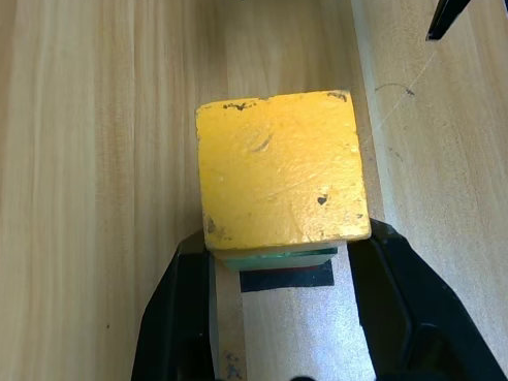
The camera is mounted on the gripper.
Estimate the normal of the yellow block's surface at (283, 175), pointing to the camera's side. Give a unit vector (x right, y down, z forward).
[-0.02, -0.25, -0.97]

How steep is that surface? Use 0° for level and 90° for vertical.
3°

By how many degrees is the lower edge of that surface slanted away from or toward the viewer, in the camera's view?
17° toward the viewer

